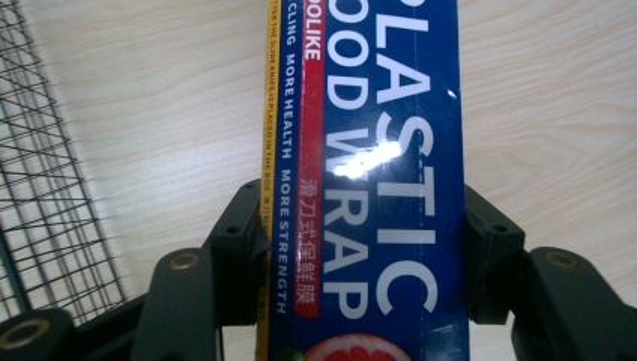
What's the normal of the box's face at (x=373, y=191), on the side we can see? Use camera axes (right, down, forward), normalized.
x=0.13, y=-0.17, z=-0.98
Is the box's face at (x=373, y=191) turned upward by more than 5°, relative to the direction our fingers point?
yes
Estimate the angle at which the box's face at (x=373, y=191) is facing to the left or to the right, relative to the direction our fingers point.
to the right by 8°
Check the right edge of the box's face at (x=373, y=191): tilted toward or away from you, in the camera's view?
away from me
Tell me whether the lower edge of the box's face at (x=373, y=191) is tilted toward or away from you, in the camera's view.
toward me
